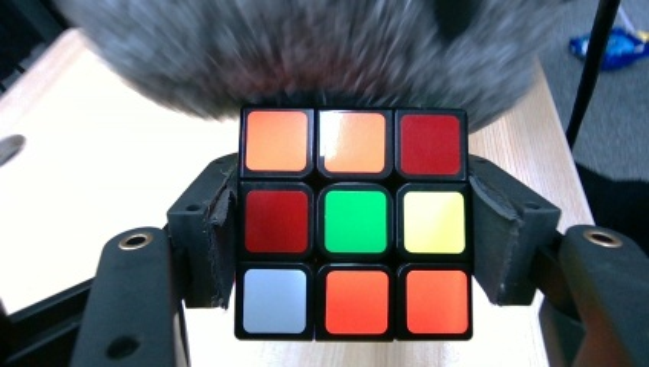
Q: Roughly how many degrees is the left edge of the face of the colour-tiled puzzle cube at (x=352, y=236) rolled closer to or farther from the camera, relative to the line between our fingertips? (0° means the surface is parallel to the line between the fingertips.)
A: 0°.
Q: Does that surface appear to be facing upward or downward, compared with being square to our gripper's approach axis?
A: Up.
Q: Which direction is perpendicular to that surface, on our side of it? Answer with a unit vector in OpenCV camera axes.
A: (0.00, -0.10, -0.99)
